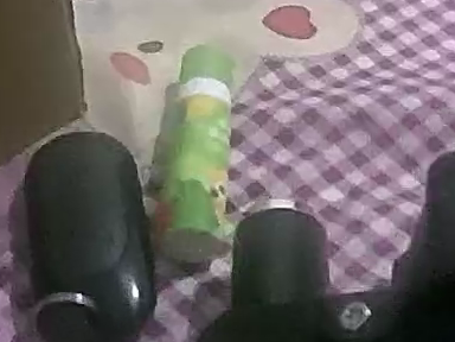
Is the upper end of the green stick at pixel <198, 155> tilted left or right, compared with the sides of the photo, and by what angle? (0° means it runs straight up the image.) right by 5°
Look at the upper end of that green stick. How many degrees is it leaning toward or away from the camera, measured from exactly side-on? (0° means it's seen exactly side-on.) away by 41°
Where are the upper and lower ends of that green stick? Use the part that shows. <208, 45> and <188, 264>
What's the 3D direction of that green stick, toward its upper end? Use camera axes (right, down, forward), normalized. x=0.05, y=-0.77, z=0.64
